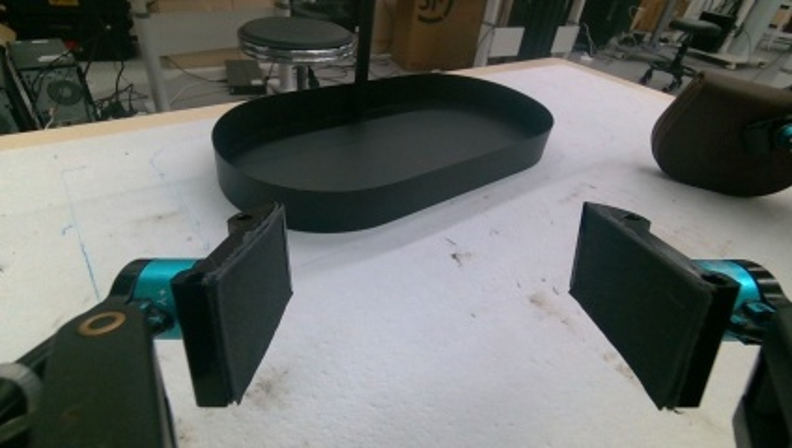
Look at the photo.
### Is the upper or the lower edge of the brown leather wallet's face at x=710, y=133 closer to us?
Upper

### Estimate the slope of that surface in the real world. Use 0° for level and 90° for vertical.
85 deg

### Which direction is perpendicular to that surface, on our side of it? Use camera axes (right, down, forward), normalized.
(-0.47, 0.57, -0.68)

